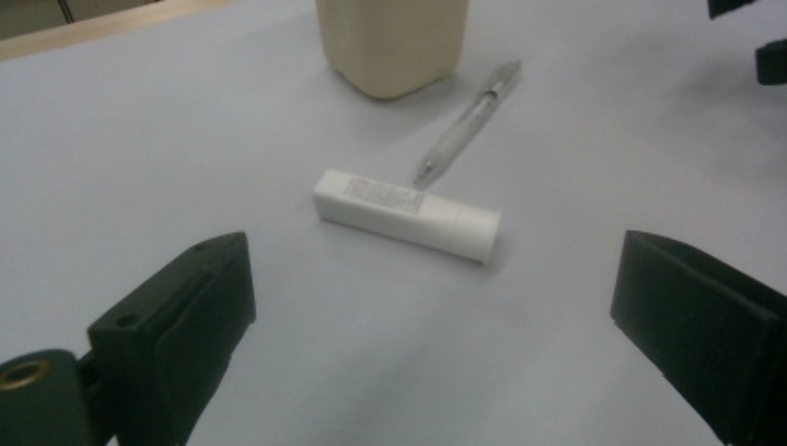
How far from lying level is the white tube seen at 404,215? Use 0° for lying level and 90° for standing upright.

2°

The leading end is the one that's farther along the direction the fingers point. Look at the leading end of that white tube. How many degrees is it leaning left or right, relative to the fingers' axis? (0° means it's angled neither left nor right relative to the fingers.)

71° left

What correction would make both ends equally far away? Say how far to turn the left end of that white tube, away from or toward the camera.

turn it 14° toward the camera

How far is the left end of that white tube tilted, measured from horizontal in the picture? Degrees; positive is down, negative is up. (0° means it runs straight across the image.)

-15

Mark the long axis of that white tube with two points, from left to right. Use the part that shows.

314,191 and 496,239

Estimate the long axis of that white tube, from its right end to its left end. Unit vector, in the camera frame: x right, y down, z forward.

x=-0.93, y=-0.25, z=0.25

